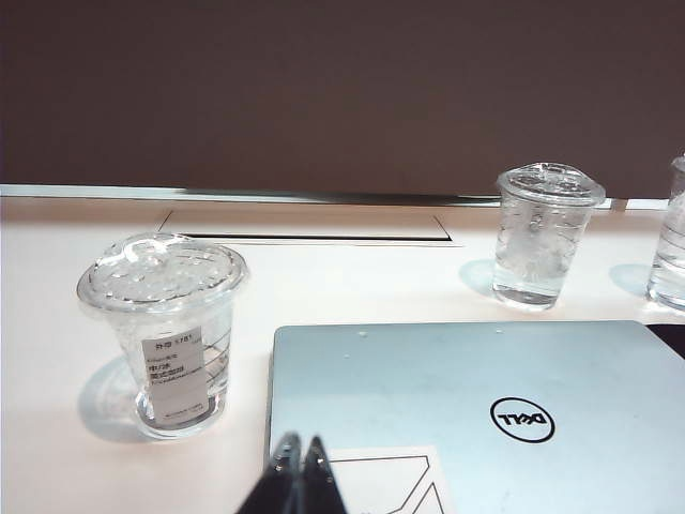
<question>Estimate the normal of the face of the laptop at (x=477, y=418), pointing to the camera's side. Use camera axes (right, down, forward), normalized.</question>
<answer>[0.05, -0.90, -0.43]</answer>
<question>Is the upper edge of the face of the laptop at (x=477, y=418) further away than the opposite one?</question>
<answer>Yes</answer>
